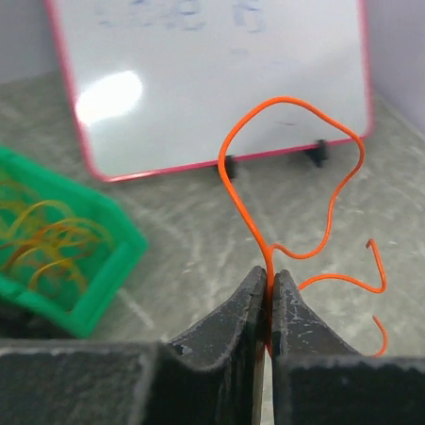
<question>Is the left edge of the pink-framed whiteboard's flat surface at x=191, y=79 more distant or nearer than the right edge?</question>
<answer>nearer</answer>
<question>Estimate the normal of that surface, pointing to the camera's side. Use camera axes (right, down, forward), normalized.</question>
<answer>(0.30, 0.13, -0.94)</answer>
